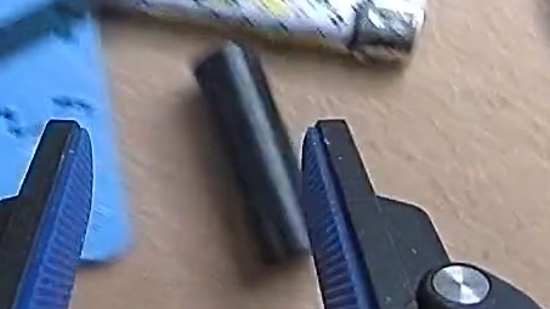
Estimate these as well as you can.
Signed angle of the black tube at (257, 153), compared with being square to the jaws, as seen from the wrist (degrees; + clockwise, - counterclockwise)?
-20

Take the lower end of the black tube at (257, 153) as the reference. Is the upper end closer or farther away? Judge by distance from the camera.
farther away

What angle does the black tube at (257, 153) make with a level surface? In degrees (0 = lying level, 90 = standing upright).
2 degrees

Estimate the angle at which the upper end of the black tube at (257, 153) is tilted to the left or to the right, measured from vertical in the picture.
to the left by 17 degrees

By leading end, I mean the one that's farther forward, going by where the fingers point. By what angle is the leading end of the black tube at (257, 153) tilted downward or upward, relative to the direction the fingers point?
upward by 47 degrees

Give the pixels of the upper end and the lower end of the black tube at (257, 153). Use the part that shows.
(224, 43) and (291, 263)

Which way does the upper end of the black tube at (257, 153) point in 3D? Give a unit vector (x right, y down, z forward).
(-0.29, -0.94, 0.18)

